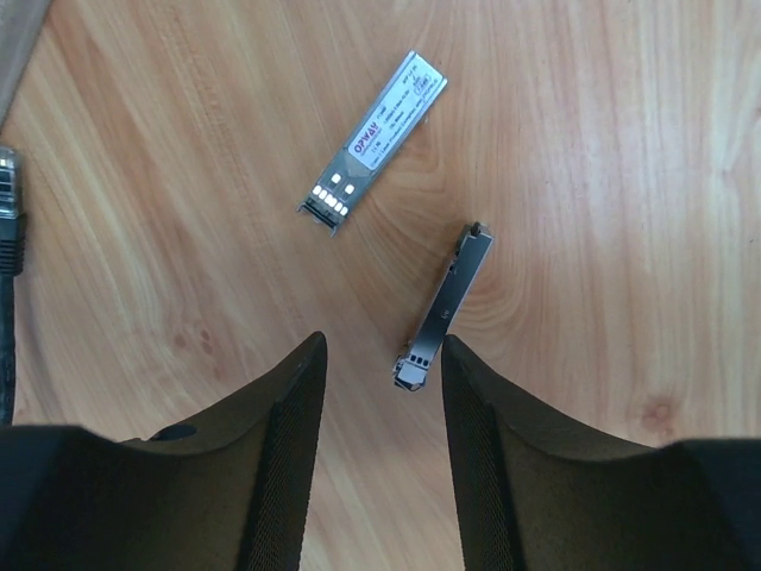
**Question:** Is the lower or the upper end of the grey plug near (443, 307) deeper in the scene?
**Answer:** lower

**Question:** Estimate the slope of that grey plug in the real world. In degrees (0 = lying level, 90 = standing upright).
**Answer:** 1 degree

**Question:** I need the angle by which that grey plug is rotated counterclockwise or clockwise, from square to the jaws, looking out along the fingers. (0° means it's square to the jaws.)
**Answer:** 24 degrees CW

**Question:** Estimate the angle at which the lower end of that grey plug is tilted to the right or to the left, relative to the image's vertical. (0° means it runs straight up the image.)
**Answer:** 27 degrees left

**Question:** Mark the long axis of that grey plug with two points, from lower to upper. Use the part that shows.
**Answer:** (402, 388) and (484, 225)

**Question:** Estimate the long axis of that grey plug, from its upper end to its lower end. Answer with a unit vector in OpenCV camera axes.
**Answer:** x=-0.37, y=0.85, z=0.37

